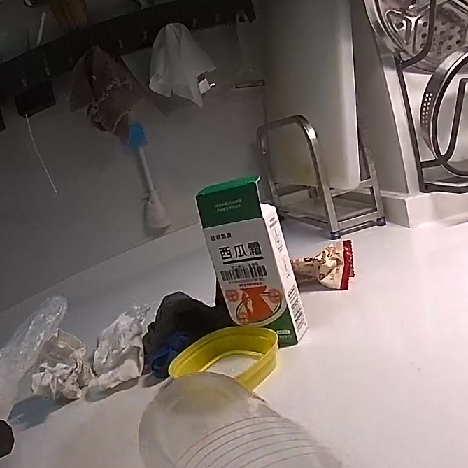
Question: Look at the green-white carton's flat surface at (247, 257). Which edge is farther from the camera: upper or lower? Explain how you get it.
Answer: Normal (right, down, forward): x=-0.47, y=0.28, z=-0.84
Result: Lower.

